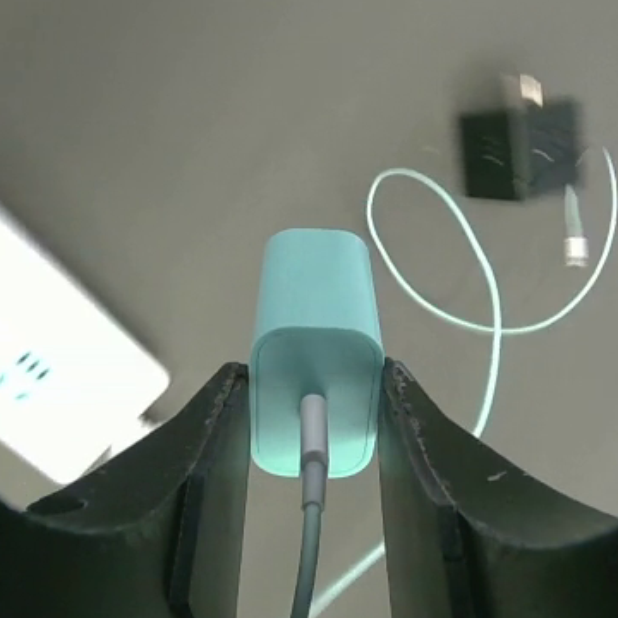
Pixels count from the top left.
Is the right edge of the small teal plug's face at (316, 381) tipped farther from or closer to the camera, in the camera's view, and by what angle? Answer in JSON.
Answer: {"direction": "farther", "degrees": 1}
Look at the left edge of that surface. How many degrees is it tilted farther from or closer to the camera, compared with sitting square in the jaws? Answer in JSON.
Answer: {"direction": "closer", "degrees": 1}
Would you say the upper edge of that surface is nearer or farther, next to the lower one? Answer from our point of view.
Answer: nearer
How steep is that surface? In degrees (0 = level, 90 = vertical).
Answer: 31 deg
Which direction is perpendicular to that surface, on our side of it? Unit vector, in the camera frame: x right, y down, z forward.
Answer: x=0.01, y=0.49, z=-0.87
